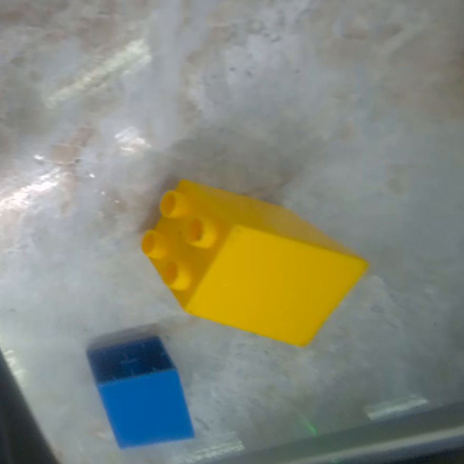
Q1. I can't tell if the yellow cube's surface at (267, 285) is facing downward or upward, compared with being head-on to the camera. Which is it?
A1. down

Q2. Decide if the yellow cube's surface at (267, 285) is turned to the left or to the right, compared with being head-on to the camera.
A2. right

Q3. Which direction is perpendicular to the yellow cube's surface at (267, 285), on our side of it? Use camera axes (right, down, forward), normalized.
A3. x=0.48, y=0.49, z=-0.72

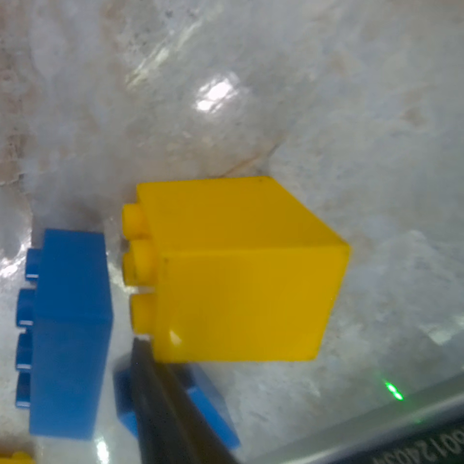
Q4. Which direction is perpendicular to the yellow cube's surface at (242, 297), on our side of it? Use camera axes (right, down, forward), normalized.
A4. x=0.40, y=0.49, z=-0.77

